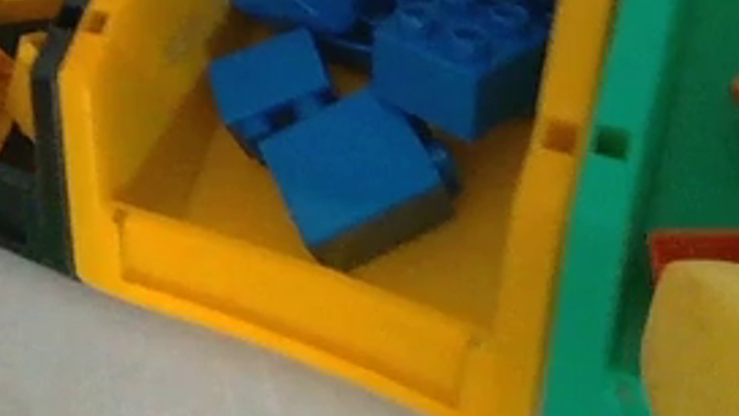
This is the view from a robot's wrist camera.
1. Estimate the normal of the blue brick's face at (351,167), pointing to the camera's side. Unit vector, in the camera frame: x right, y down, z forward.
[-0.18, -0.27, -0.95]
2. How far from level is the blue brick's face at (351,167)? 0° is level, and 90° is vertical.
1 degree
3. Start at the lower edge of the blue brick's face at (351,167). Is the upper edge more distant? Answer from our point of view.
Yep
